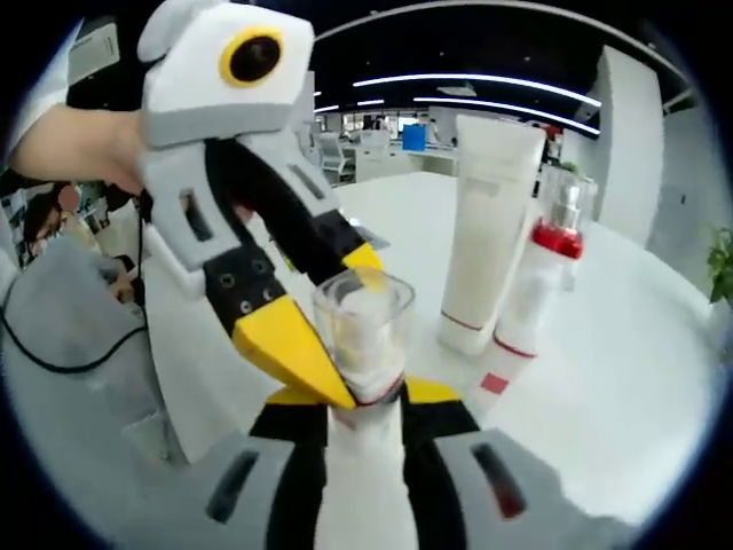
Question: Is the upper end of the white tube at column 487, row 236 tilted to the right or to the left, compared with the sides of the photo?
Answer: To the right

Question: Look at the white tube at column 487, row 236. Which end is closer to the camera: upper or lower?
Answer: The upper end

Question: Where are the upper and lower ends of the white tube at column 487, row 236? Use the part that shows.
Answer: column 499, row 120 and column 455, row 350

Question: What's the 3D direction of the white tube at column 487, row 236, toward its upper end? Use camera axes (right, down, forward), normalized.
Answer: x=0.01, y=-0.87, z=-0.49

